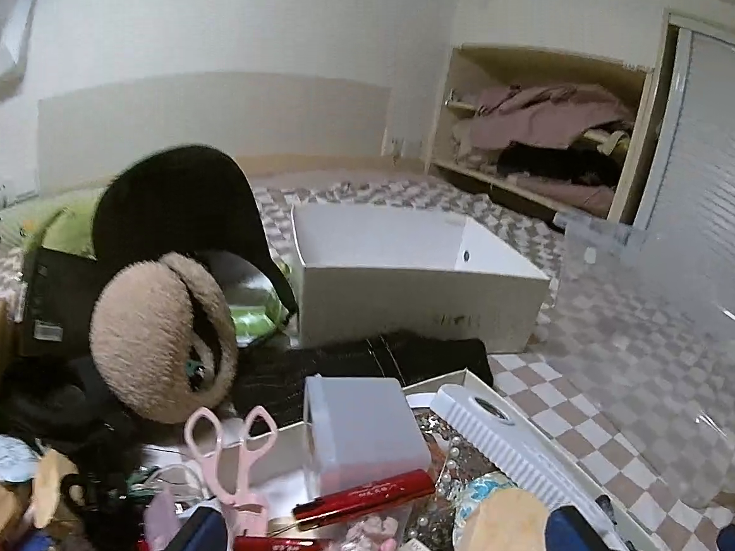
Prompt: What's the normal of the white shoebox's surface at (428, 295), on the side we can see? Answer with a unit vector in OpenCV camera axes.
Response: [0.23, 0.40, -0.89]

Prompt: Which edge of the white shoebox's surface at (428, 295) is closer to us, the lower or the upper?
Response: upper

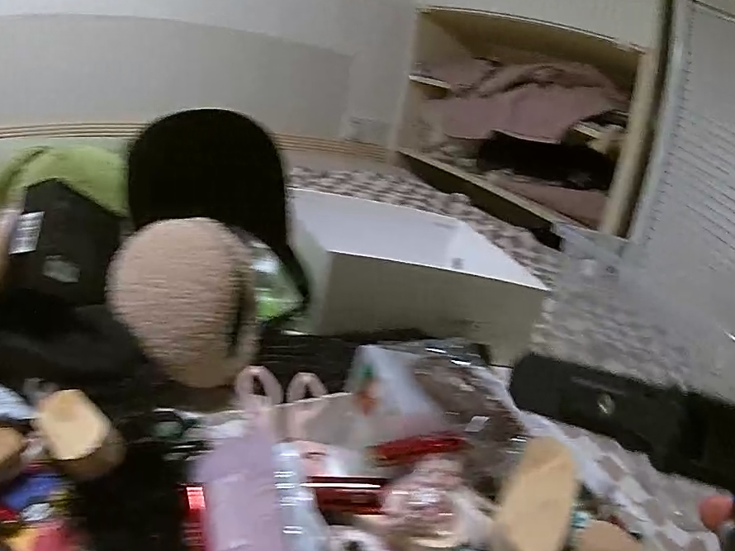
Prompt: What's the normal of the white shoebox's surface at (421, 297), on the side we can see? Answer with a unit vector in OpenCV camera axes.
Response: [0.34, 0.39, -0.86]

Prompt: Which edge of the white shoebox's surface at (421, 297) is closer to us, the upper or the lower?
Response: upper

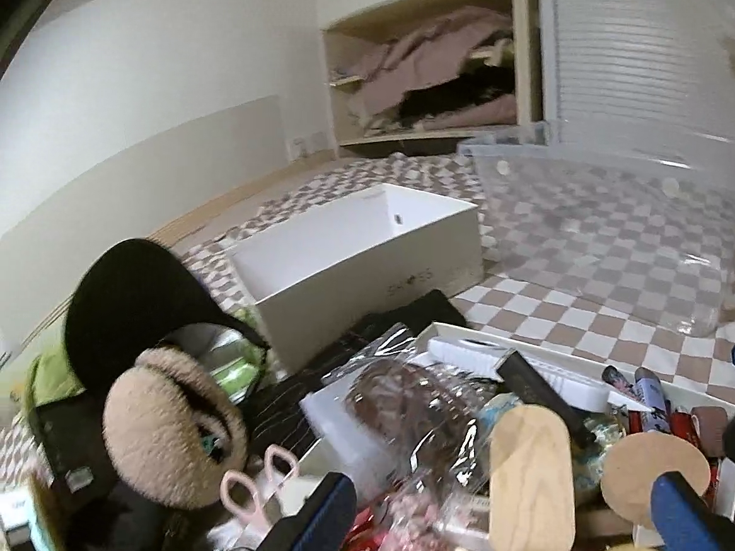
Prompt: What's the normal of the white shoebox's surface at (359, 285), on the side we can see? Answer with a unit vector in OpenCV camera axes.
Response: [0.46, 0.27, -0.85]

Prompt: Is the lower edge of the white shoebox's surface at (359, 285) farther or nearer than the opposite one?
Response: farther

